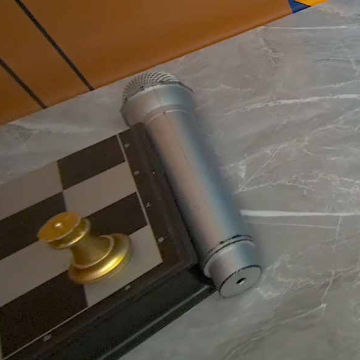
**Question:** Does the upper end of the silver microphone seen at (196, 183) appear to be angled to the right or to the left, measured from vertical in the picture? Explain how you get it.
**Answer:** Ends: upper (150, 72); lower (242, 291)
Result: Left.

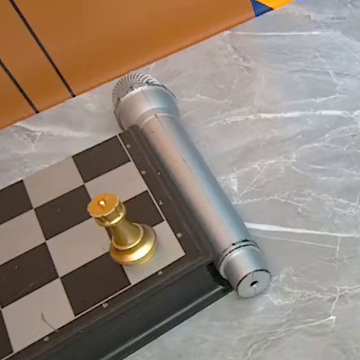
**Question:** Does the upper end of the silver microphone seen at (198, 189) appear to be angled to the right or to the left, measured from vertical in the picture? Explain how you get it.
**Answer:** Ends: upper (127, 74); lower (262, 292)
Result: Left.

